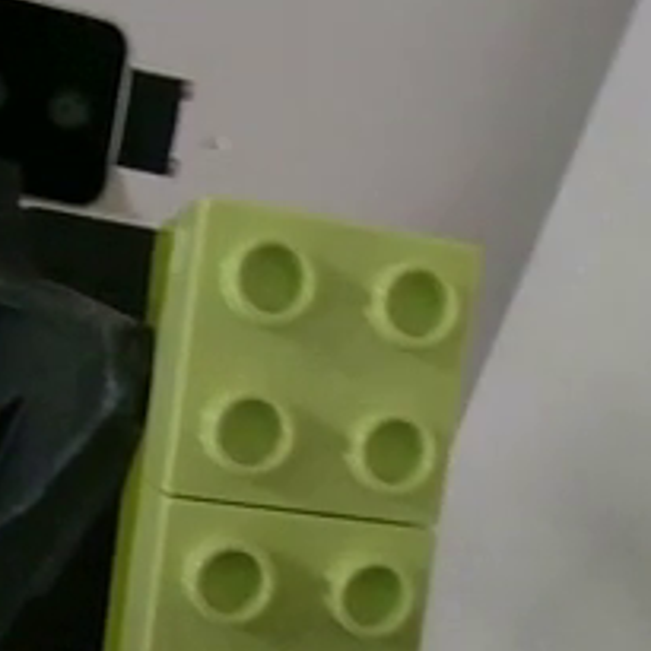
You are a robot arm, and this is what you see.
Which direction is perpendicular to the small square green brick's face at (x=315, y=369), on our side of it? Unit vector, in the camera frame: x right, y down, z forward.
x=0.13, y=0.05, z=-0.99

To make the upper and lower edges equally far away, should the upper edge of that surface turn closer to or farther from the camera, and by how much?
Turn it farther from the camera by 5 degrees

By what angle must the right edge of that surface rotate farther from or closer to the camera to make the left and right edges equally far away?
Turn it closer to the camera by 7 degrees

